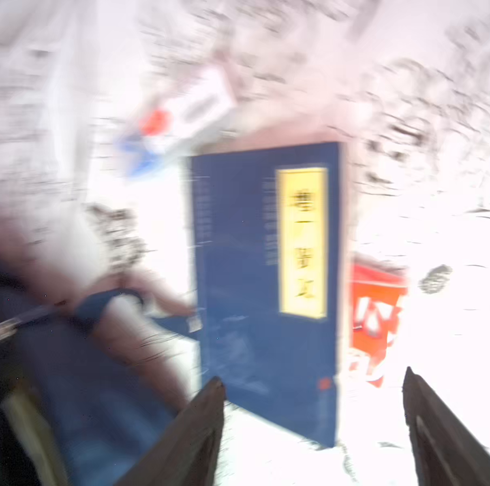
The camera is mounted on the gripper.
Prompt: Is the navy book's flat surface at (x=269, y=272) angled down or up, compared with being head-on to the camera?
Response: Down.

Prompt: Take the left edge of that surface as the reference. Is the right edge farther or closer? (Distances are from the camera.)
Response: Closer.

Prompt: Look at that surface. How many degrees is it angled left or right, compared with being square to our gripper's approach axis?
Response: 26 degrees left.

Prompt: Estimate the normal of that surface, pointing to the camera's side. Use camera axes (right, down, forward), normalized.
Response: x=-0.60, y=0.11, z=-0.79

